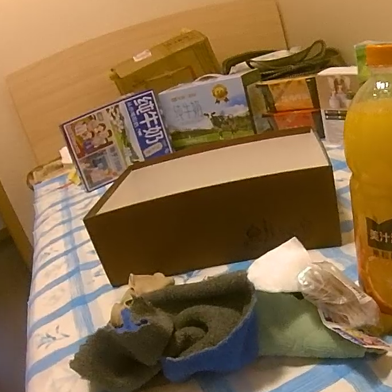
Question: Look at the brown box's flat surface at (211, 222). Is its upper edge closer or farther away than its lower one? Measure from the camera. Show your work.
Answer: Normal (right, down, forward): (-0.14, 0.35, -0.93)
Result: Closer.

